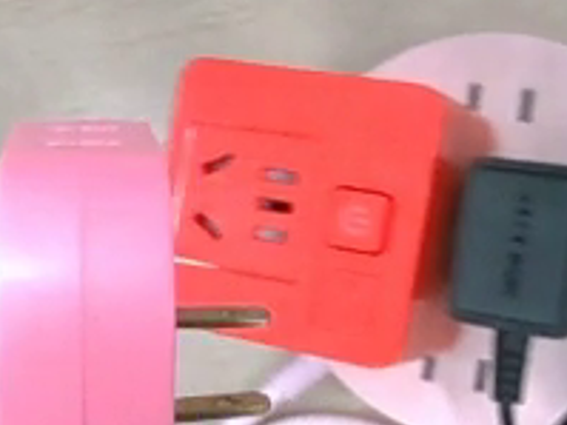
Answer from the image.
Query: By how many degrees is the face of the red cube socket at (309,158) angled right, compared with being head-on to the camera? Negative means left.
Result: -18
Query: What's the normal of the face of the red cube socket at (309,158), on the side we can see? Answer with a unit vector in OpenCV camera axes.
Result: x=-0.33, y=-0.04, z=-0.94
